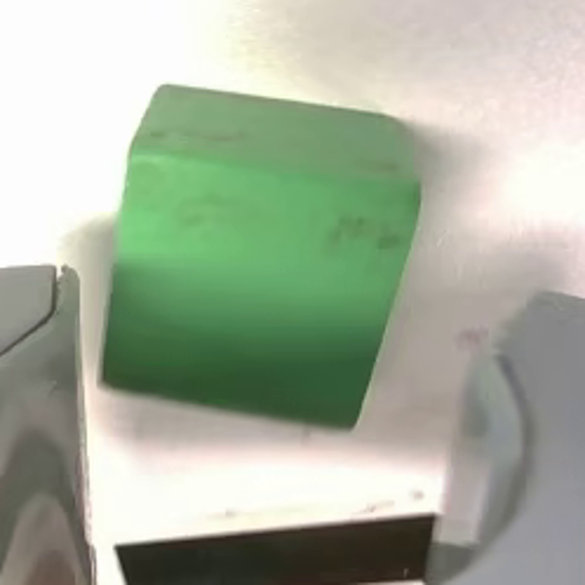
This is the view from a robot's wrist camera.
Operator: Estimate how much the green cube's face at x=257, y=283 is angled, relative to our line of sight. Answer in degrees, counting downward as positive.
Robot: 20
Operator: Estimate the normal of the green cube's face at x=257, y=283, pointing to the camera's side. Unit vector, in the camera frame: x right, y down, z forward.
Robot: (-0.01, 0.35, -0.94)
